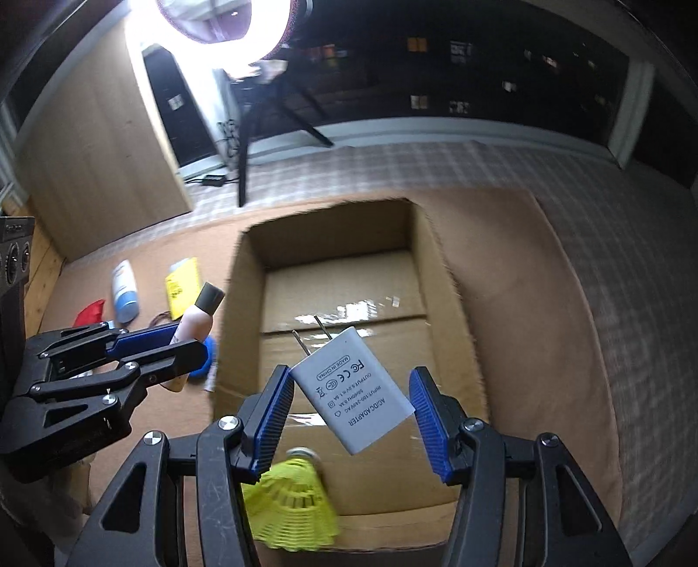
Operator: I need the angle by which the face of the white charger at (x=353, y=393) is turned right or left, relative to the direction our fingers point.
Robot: 4° left.
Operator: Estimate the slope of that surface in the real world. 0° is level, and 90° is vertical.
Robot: 13°.
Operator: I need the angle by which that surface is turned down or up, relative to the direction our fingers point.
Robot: 33° up.
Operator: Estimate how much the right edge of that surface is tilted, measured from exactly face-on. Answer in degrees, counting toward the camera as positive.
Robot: 2
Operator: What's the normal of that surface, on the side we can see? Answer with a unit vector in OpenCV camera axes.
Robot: x=-0.06, y=-0.38, z=-0.92
